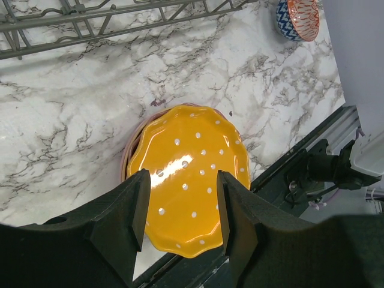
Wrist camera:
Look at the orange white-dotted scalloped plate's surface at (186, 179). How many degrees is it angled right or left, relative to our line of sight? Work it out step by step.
Normal (right, down, forward): [0.59, -0.05, -0.81]
Result: 35 deg right
